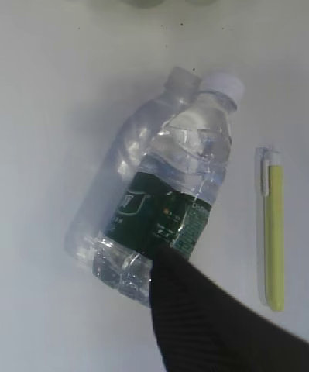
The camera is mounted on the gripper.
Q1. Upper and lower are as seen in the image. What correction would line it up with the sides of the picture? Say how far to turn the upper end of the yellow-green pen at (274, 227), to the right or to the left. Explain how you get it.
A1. Ends: upper (272, 148); lower (275, 310)
Result: Turn it 1° right.

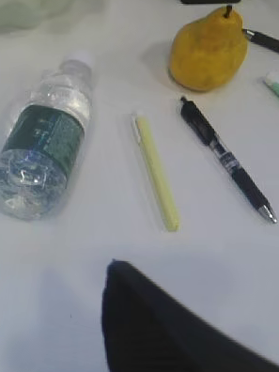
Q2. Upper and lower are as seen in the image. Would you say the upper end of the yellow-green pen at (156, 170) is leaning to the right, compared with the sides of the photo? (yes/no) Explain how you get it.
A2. Ends: upper (137, 112); lower (175, 230)
Result: No.

